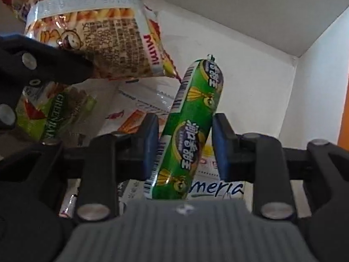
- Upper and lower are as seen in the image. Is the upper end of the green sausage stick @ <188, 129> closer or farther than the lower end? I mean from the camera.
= farther
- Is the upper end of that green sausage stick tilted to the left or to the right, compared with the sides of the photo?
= right
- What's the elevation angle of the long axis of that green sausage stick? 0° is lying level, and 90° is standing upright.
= 8 degrees
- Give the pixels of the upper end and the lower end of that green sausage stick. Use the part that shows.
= <212, 55> and <163, 201>
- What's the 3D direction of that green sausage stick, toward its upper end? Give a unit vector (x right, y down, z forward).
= x=0.31, y=-0.88, z=0.35
